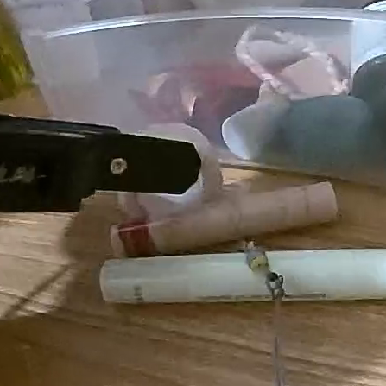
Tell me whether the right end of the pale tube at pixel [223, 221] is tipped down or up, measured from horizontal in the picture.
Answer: up
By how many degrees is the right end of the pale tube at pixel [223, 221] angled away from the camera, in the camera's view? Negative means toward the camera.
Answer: -1
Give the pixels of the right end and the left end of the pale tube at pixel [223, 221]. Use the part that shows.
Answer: [336, 198] and [111, 248]
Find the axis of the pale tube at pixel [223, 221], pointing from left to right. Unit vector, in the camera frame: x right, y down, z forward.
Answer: (0.97, -0.22, -0.06)
